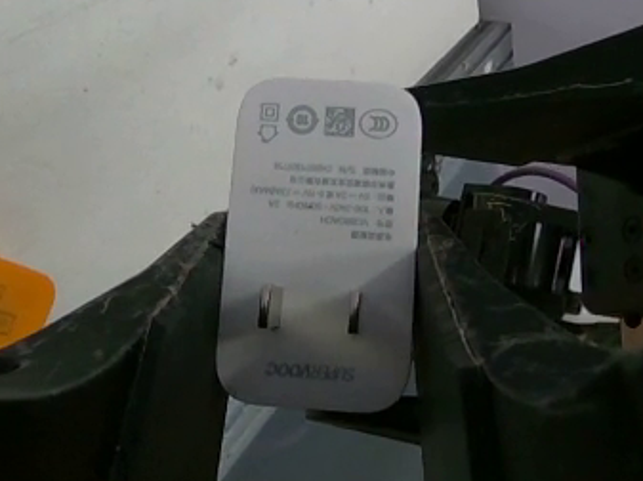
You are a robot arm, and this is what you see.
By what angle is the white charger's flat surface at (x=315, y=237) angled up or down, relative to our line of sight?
7° up.
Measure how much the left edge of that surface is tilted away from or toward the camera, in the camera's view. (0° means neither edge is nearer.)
2° away.
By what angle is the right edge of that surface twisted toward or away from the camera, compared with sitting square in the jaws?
2° away.
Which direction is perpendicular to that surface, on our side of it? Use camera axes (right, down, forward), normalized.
[-0.02, -0.12, -0.99]
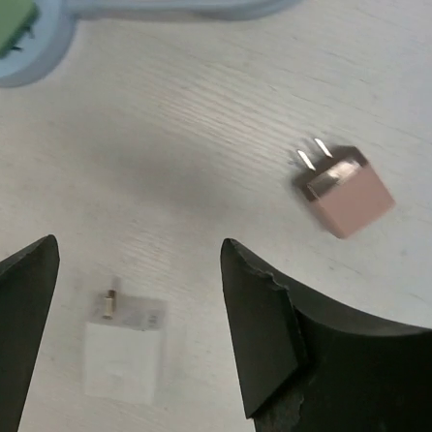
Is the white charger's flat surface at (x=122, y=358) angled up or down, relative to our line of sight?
Down.
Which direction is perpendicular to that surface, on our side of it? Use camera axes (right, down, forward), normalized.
[0.04, 0.17, -0.98]
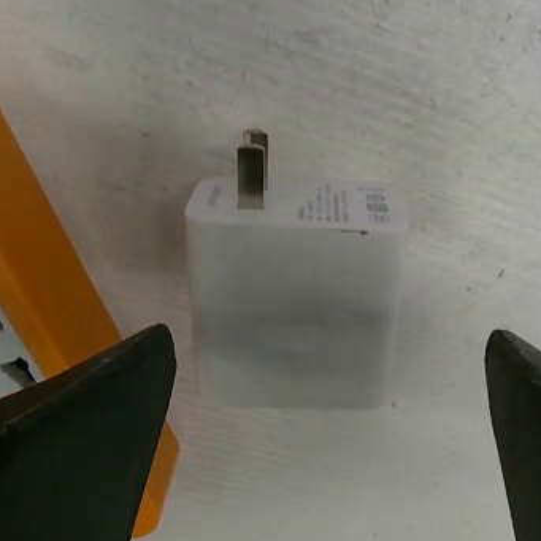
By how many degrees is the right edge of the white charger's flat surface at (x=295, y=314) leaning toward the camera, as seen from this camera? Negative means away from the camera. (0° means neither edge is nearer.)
3
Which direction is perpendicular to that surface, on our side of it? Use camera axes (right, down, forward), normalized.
[-0.08, 0.47, -0.88]
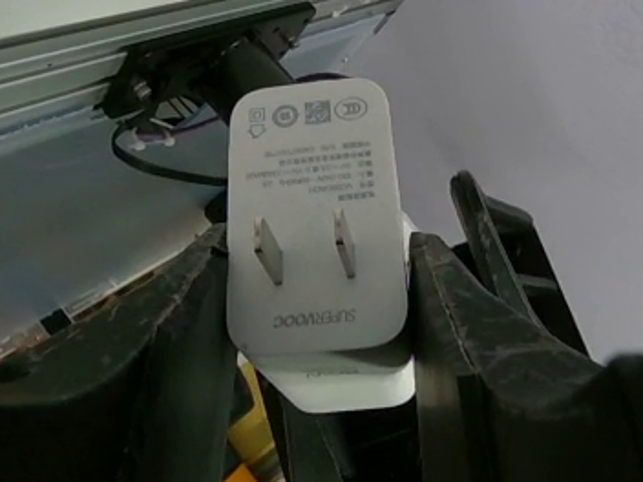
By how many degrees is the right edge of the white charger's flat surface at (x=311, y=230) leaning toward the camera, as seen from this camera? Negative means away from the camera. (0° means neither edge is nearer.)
7
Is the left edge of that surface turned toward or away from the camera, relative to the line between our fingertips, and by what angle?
3° away.
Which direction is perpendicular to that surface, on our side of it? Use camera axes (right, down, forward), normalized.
[-0.10, -0.31, -0.95]
